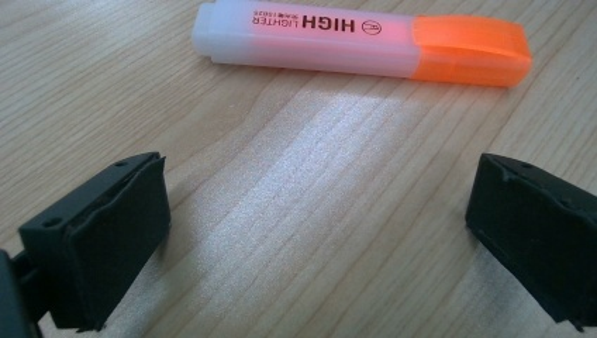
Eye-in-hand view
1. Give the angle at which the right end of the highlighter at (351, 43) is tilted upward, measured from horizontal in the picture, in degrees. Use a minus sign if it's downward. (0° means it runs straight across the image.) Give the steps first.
Ends: right (533, 57); left (192, 32)
Result: -4
